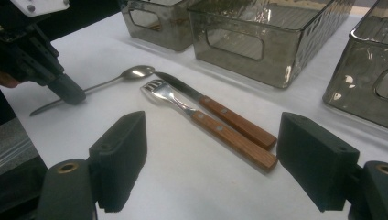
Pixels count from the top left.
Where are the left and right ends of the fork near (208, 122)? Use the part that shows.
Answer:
(147, 80) and (273, 167)
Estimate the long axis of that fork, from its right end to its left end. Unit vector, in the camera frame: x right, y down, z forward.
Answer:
[-0.67, -0.45, 0.59]
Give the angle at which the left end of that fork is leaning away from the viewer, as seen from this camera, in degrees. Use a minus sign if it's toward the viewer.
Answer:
36
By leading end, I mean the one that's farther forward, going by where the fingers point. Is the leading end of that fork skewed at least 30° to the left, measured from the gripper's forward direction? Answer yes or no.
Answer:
yes
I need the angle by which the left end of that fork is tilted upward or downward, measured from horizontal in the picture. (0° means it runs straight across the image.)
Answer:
34° up
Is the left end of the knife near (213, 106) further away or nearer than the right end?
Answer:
further away
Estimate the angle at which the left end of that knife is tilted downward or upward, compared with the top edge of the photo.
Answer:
32° up
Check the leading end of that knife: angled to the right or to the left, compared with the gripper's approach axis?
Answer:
left
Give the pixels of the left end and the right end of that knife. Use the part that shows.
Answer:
(156, 70) and (273, 145)
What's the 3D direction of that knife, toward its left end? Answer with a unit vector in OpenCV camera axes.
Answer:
[-0.64, -0.45, 0.62]
